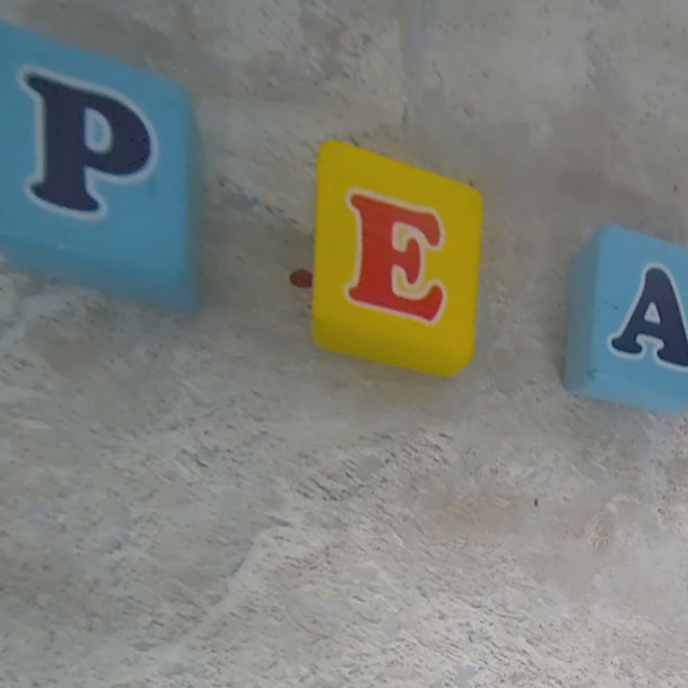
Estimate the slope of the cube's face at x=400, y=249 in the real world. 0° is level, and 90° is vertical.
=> 1 degree
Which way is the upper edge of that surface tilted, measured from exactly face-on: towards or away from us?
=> away
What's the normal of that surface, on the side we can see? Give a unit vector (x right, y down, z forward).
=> x=0.07, y=-0.18, z=-0.98
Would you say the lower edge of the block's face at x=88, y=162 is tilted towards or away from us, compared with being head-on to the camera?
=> towards
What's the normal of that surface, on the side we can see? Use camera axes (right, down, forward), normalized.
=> x=0.05, y=-0.18, z=-0.98
